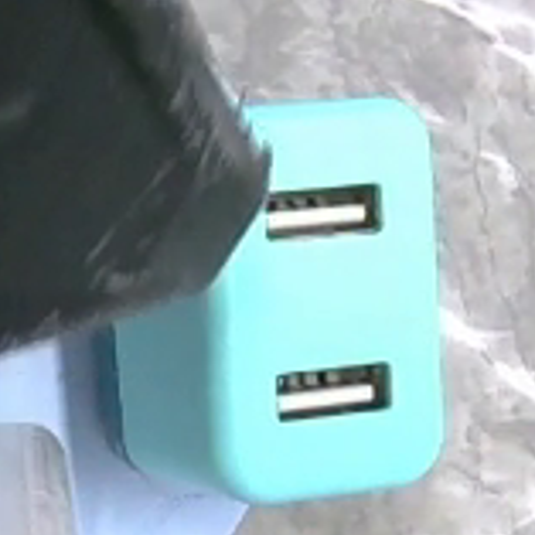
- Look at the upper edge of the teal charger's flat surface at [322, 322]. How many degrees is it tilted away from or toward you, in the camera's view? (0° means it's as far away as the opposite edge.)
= 3° toward me.
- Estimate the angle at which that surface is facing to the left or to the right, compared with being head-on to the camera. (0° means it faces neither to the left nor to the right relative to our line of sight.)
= 23° to the right.
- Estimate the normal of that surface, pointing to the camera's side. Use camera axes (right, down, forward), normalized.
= (0.36, 0.00, -0.93)
